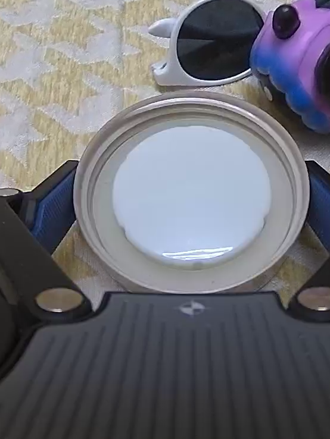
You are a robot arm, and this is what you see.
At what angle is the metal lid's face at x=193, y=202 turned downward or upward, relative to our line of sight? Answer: 24 degrees upward.
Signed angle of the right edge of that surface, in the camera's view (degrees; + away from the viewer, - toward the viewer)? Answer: -3
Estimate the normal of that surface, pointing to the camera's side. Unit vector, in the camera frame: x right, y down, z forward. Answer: [-0.10, -0.37, -0.93]
